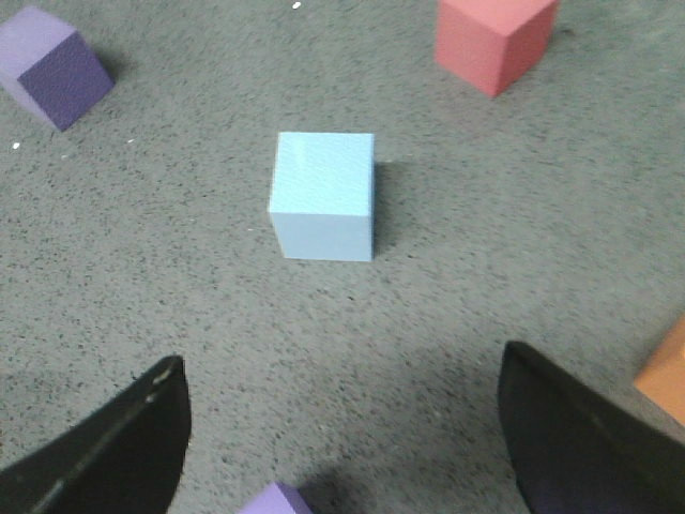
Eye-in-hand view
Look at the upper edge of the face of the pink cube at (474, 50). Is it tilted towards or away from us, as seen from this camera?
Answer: Towards us
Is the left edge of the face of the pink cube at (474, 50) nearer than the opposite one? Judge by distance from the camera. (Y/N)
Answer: N
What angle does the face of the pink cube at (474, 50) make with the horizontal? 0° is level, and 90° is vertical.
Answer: 88°
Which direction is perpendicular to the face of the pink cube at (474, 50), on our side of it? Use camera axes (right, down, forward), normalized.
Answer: (-0.72, 0.66, -0.23)
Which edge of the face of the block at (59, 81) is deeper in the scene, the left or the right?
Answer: The right edge
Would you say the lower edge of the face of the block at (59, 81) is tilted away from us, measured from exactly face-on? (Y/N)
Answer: Y
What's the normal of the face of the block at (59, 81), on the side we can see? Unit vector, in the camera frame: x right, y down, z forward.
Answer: (0.82, 0.48, -0.31)
